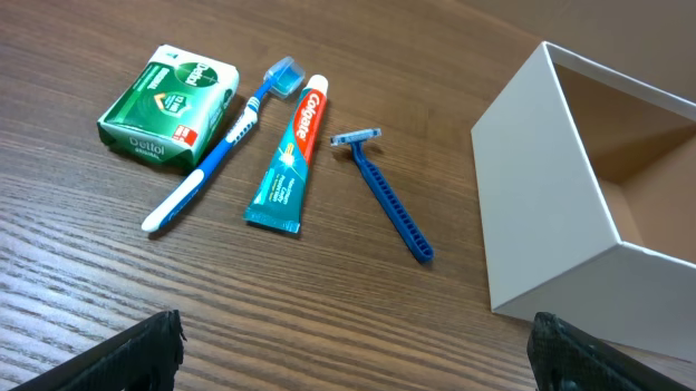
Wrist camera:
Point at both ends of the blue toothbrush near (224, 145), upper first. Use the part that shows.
(294, 61) and (151, 235)

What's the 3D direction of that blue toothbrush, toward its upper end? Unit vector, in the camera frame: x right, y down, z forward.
[0.30, -0.71, 0.63]

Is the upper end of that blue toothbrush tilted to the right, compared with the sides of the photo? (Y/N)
Y

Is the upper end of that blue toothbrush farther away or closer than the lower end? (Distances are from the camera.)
Farther away.

